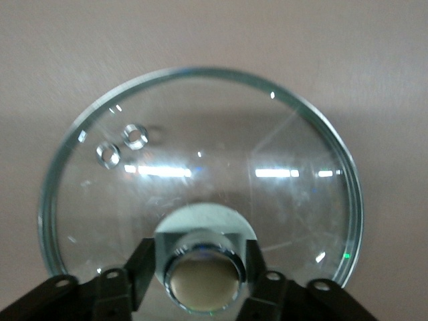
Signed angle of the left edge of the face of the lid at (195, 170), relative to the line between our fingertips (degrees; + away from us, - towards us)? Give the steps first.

Normal (right, down, forward): x=0.04, y=0.17, z=-0.99
Line between the fingertips: x=1.00, y=-0.02, z=-0.01
Result: -3

